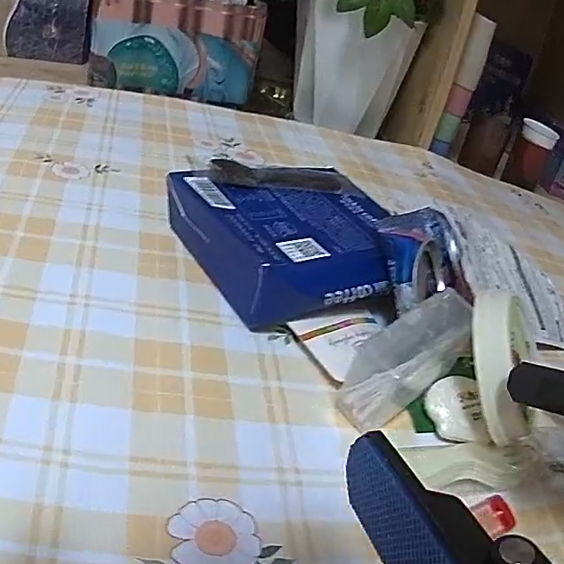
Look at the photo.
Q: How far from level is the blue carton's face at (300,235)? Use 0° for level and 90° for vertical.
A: 1 deg
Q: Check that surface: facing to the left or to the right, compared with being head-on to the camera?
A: to the right
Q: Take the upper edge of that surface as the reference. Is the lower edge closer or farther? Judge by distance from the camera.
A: closer
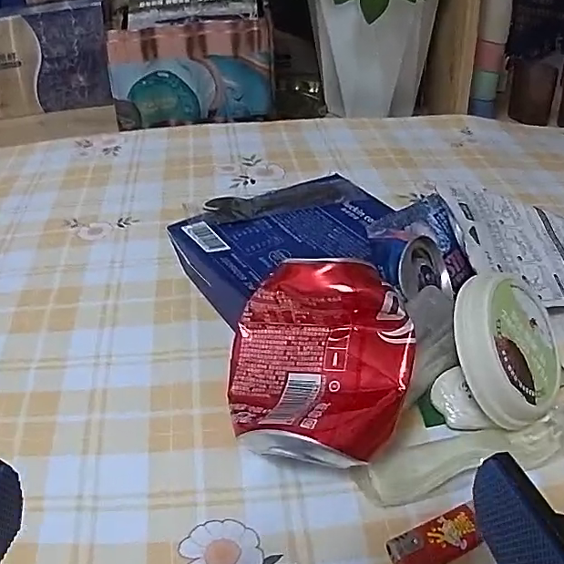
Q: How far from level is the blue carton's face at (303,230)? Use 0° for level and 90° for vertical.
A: 2 deg
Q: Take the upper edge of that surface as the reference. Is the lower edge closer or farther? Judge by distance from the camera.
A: closer
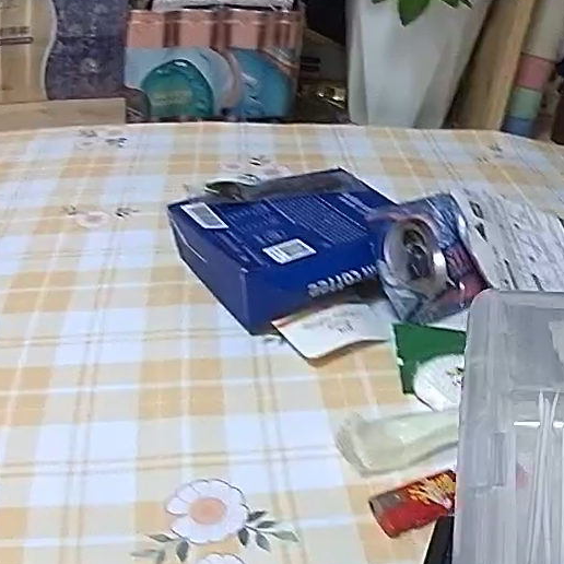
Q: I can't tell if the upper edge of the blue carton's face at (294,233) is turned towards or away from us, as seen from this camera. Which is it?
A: away from us
